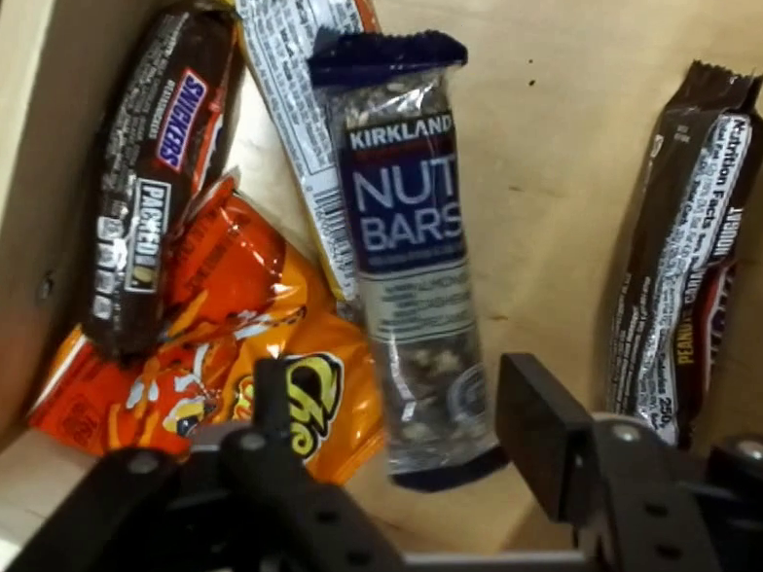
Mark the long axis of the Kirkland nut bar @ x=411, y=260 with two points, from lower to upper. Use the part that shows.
x=446, y=490 and x=375, y=21
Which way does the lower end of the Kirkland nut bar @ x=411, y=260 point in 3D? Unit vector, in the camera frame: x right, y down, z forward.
(0.16, 0.96, 0.23)
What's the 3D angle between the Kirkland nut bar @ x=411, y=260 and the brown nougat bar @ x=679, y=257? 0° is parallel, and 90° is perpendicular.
11°
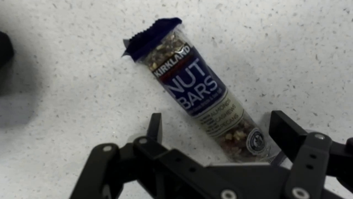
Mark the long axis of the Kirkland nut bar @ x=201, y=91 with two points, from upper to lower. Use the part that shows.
x=142, y=22 and x=261, y=163
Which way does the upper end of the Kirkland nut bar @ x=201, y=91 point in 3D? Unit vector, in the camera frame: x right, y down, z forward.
(-0.65, -0.72, -0.26)
